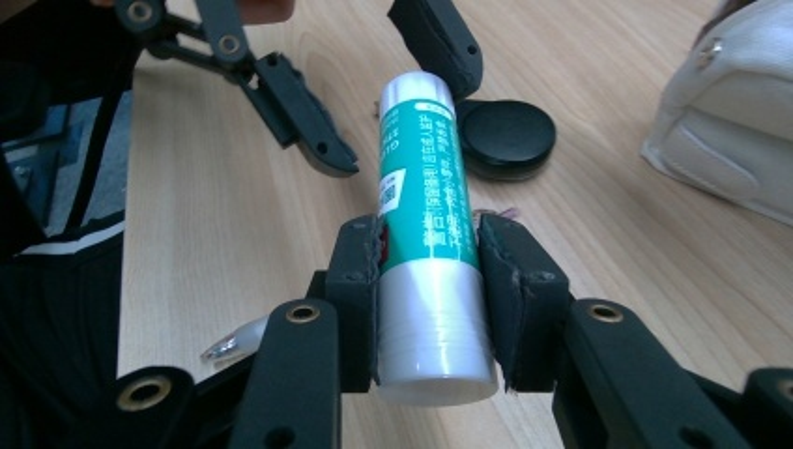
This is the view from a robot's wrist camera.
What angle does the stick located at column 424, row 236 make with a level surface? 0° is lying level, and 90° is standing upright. 1°.
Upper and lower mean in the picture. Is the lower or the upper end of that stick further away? Upper.
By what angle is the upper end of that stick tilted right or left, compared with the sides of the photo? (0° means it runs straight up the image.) 4° left.
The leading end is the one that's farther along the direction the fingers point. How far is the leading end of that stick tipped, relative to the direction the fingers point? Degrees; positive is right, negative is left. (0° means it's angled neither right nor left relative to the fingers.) -1
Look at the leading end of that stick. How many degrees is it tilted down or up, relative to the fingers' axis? 36° up.
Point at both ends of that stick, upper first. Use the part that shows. column 412, row 71 and column 436, row 406
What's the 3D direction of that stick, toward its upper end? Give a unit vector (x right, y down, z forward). [-0.02, -0.81, 0.59]
